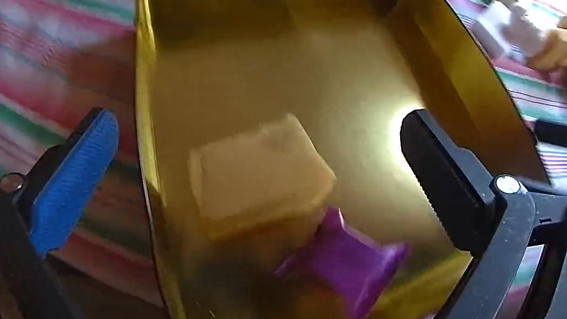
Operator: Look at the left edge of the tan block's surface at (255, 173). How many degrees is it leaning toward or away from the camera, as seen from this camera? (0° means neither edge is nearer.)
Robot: Toward by 19°
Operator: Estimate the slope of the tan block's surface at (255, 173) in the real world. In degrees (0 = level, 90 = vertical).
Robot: 12°
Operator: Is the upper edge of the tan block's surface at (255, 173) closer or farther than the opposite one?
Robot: Farther
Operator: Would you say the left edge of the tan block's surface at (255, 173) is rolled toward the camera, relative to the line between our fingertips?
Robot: Yes
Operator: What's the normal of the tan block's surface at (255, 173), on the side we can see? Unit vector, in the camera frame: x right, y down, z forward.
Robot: [0.35, -0.44, -0.83]
